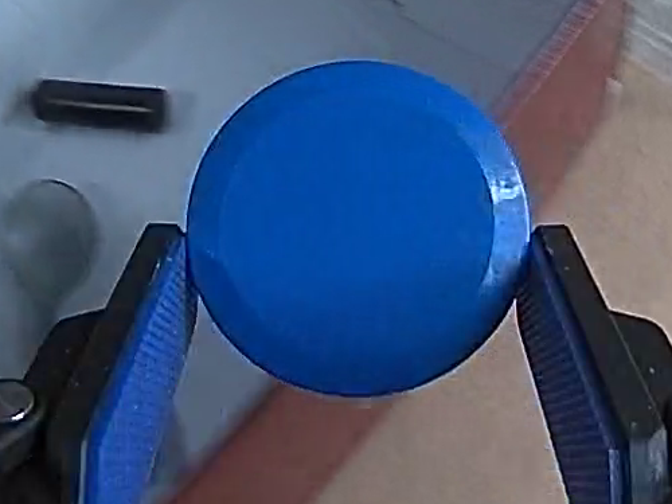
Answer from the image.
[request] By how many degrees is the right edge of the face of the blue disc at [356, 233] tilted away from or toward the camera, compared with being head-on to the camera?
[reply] Toward by 3°.
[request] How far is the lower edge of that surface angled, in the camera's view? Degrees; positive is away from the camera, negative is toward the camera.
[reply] -2
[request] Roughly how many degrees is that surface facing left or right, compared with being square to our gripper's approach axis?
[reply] Left by 4°.
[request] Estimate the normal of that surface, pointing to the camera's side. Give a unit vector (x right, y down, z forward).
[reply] (-0.08, 0.00, -1.00)
